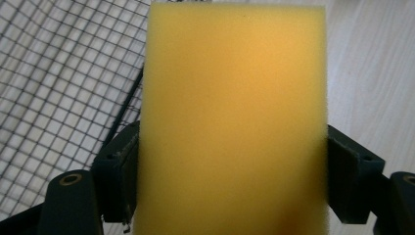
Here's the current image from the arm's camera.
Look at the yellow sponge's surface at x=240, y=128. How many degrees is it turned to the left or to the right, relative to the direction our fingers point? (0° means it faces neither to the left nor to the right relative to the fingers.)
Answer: Right by 1°
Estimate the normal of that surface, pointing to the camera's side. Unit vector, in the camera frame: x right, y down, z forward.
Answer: x=0.02, y=-0.04, z=-1.00
